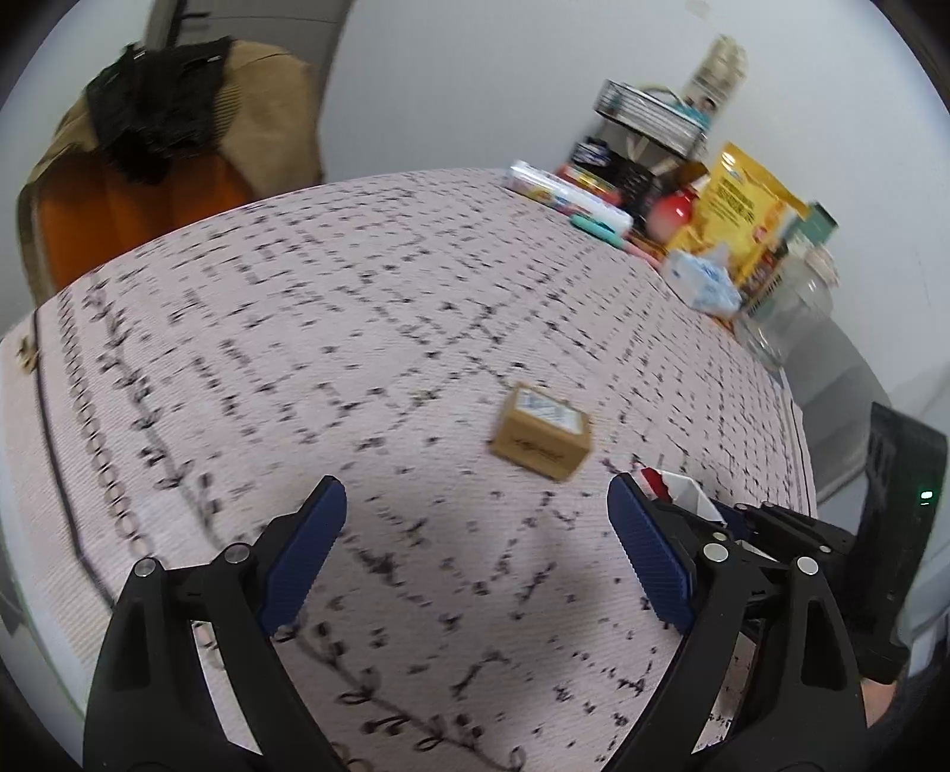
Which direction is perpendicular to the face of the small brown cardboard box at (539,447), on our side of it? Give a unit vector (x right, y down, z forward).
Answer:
[-0.33, 0.39, -0.86]
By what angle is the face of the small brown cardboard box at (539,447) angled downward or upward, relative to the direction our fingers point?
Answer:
downward by 9°
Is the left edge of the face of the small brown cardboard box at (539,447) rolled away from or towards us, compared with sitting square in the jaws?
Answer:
away from us
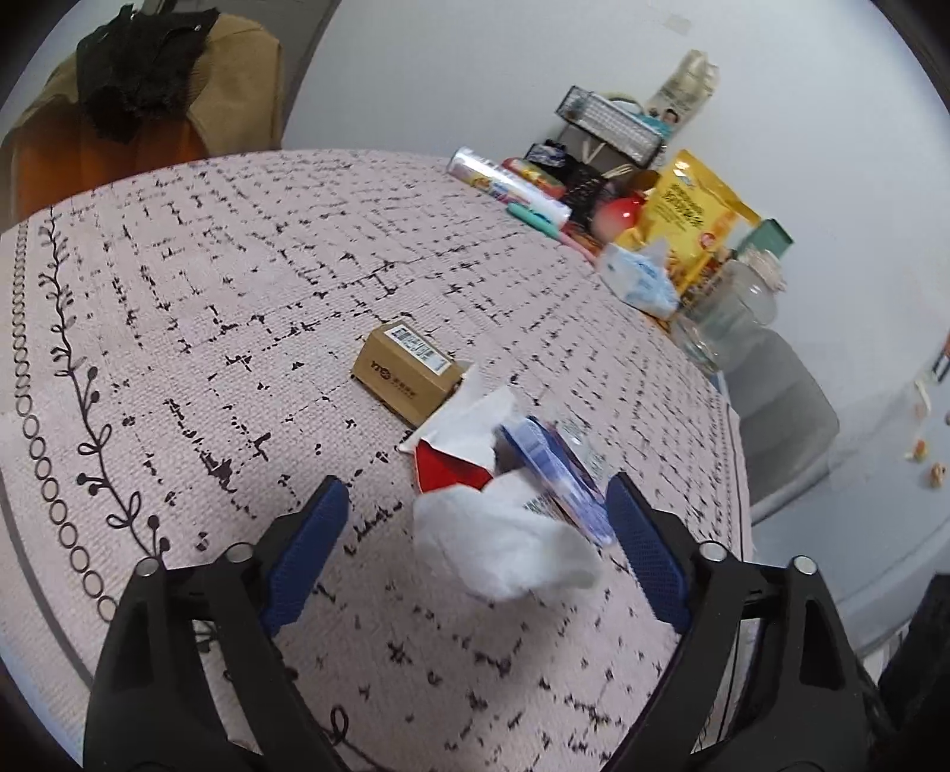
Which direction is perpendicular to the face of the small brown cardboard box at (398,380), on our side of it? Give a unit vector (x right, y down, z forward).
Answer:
[-0.27, 0.32, -0.91]
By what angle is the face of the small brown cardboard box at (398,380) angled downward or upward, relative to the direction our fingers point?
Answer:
downward by 4°
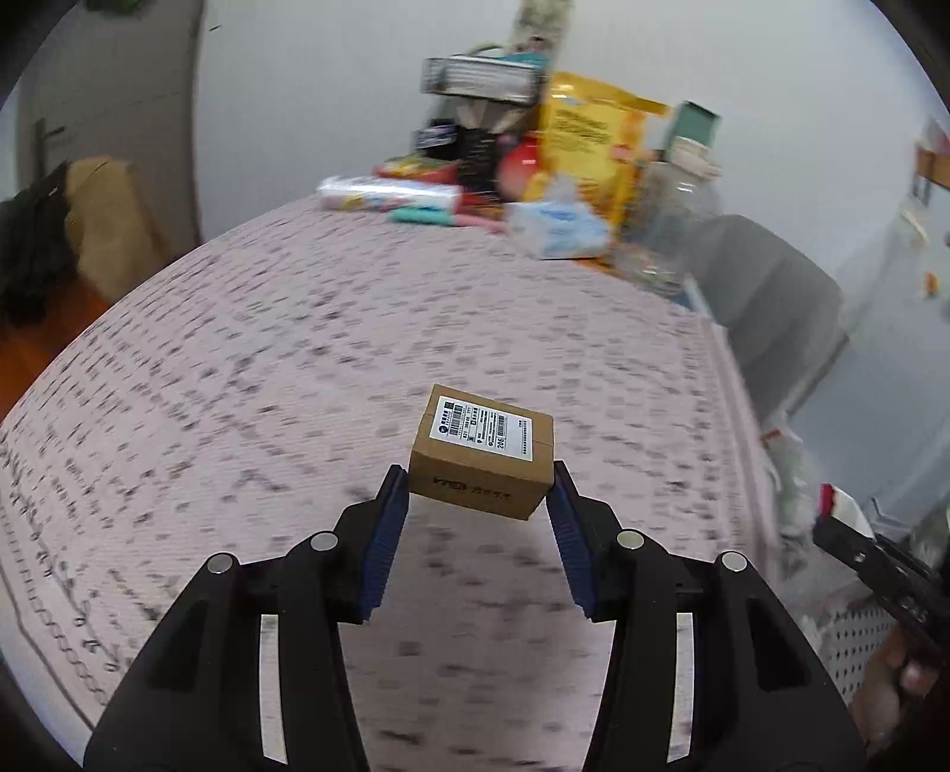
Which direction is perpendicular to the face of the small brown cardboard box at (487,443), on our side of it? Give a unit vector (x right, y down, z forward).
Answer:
[0.17, -0.68, -0.72]
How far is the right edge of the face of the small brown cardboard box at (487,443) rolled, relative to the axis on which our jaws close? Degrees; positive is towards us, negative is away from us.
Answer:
-9
